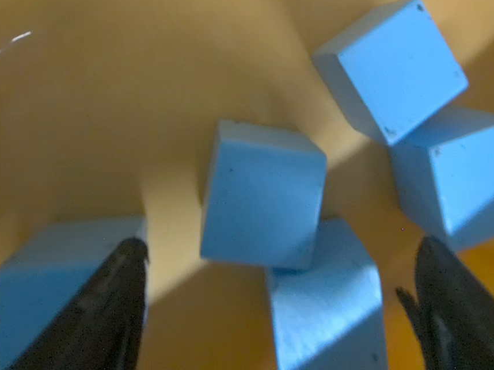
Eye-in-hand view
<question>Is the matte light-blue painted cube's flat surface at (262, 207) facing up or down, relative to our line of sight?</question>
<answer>down</answer>
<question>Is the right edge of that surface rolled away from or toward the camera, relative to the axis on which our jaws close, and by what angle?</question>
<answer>7° away from the camera</answer>
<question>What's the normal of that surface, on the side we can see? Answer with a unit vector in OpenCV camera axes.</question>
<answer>(0.04, 0.29, -0.95)</answer>
